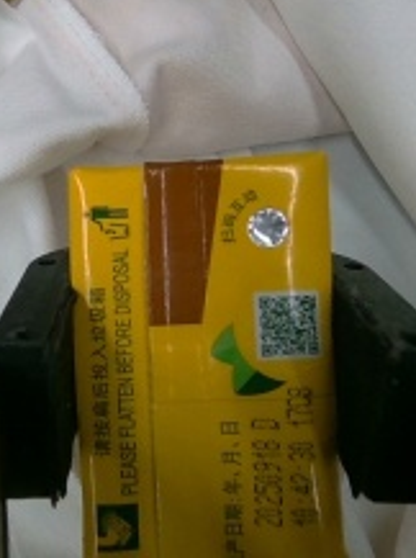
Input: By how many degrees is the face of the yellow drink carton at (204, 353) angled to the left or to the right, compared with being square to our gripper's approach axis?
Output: 1 degree right
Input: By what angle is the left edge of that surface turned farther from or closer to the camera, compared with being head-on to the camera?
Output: 8 degrees closer
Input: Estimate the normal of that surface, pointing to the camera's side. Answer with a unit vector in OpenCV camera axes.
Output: x=0.14, y=0.03, z=-0.99
